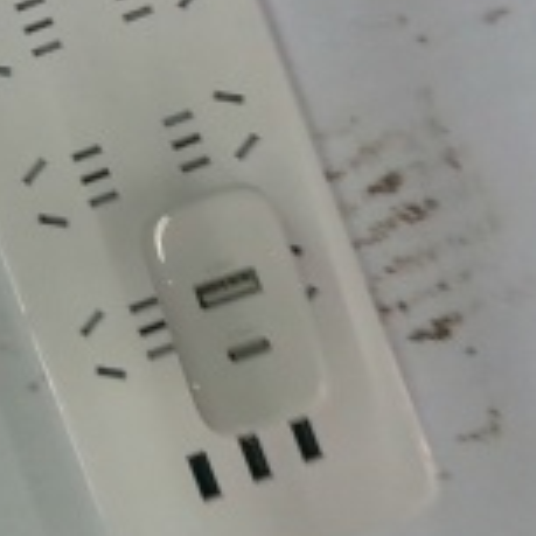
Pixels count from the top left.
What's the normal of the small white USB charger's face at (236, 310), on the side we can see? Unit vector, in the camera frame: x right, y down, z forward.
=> x=0.10, y=0.00, z=-1.00
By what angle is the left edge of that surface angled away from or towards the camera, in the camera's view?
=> towards by 3°
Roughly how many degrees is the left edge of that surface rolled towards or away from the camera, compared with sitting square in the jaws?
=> 0°
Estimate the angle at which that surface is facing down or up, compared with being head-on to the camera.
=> down by 3°
